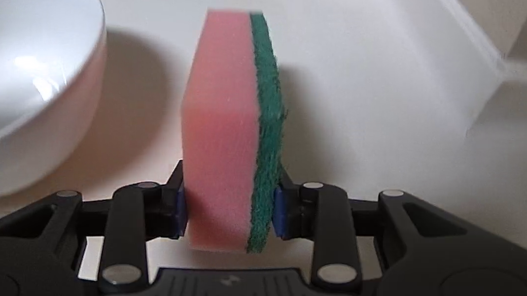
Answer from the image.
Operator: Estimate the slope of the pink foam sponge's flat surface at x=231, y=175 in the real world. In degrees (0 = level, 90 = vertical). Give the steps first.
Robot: Normal (right, down, forward): (0.03, 0.40, -0.91)
Up: (0.13, -0.59, -0.80)
Result: 60°
